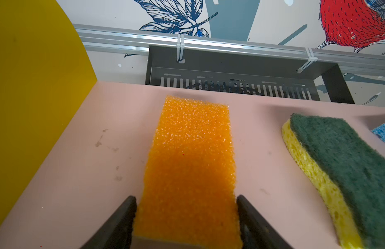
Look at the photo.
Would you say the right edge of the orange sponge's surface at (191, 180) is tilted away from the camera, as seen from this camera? Yes
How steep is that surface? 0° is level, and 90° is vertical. 2 deg
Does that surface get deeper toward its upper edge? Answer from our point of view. Yes
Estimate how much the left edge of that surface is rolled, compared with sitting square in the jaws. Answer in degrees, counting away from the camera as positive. -5
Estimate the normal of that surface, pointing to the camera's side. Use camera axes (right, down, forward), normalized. (0.14, -0.67, -0.73)
